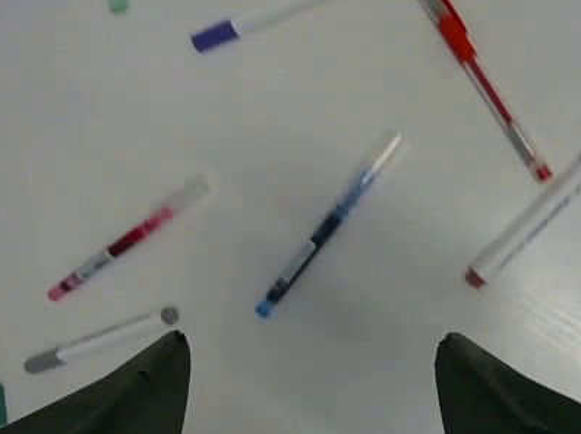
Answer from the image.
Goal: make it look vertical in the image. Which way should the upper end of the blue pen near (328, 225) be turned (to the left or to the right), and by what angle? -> turn it to the left by 37 deg
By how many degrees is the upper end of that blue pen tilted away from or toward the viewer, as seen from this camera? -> toward the viewer by 2 deg
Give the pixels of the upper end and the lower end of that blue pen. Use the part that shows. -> (398, 133) and (260, 315)
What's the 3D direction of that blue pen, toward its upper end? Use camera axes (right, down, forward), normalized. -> (0.60, -0.80, -0.06)
